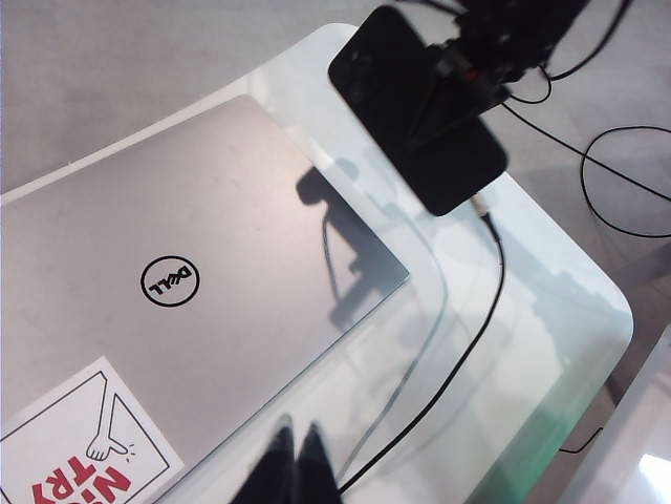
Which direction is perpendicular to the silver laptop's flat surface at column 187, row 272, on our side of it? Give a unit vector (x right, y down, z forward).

[0.28, -0.41, -0.87]

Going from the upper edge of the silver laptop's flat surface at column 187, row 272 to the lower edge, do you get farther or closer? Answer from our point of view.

Closer.

